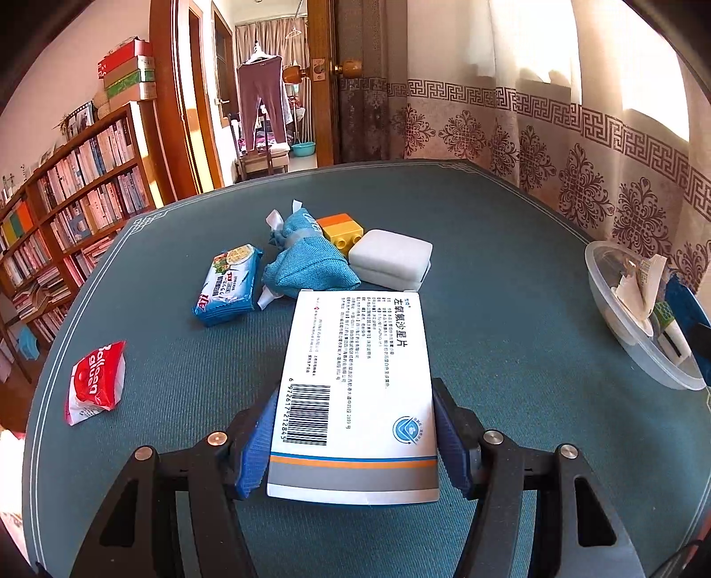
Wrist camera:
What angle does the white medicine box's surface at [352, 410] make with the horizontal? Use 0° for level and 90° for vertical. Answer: 6°
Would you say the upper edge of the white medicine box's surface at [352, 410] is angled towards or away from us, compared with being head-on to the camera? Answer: away from us
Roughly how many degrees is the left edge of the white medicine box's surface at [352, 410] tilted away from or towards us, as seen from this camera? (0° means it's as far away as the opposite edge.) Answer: 1° away from us
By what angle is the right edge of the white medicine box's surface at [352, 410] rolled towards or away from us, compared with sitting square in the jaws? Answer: 1° towards us
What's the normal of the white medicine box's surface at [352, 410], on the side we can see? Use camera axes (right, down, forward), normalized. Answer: (-0.01, -0.69, -0.73)
